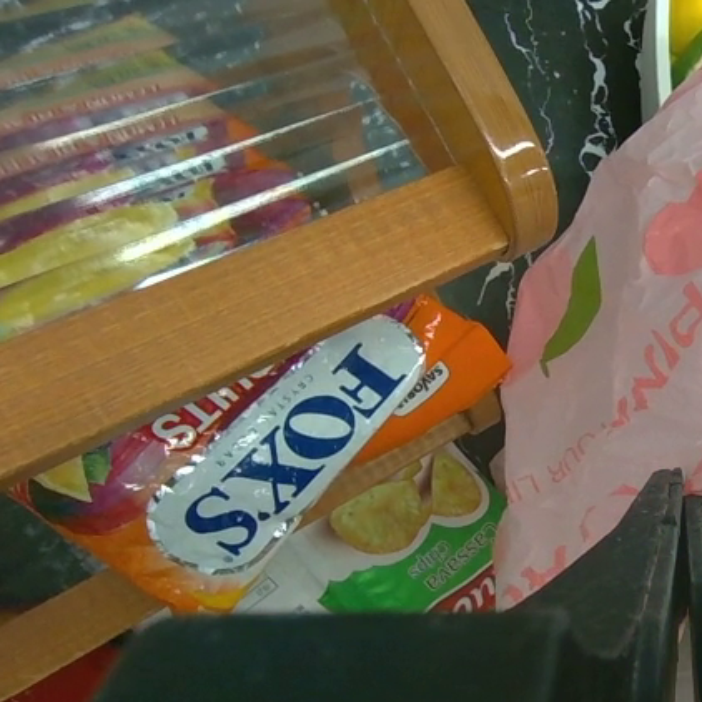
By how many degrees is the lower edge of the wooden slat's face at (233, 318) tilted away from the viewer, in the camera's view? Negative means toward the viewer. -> -14
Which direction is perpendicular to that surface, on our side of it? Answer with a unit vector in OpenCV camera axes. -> [0.01, -0.20, -0.98]
